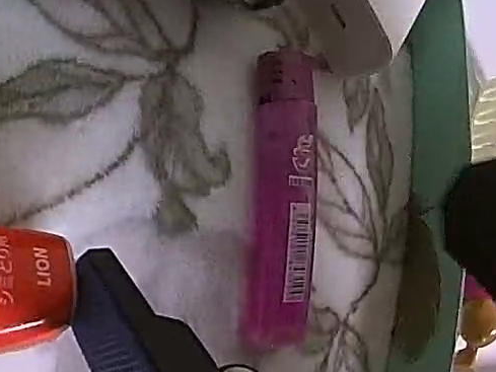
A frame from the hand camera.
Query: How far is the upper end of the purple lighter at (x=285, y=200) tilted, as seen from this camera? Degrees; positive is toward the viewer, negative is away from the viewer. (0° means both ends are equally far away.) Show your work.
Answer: Ends: upper (x=283, y=48); lower (x=272, y=352)
Axis, lower to upper (right, down, forward): [0.02, -1.00, 0.09]
Result: -4
